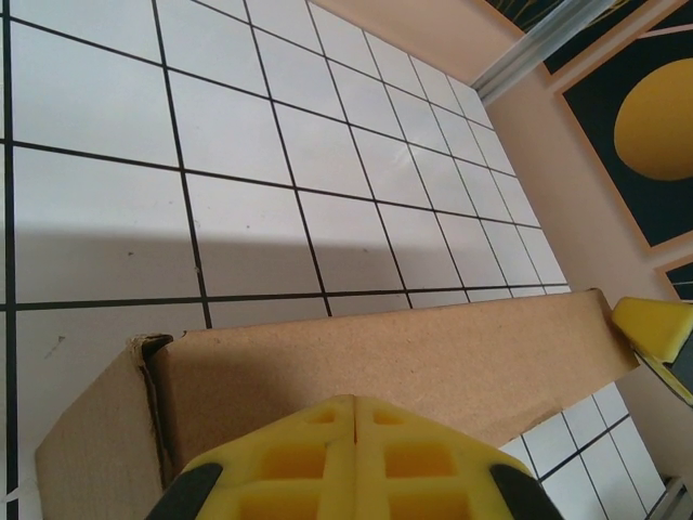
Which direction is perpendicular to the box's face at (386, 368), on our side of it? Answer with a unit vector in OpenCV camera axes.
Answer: [0.58, -0.42, -0.69]
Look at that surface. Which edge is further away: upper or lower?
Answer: the upper edge
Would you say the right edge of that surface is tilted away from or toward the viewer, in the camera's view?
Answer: away from the viewer
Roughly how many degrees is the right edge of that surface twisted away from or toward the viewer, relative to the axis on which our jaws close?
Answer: away from the viewer by 36°
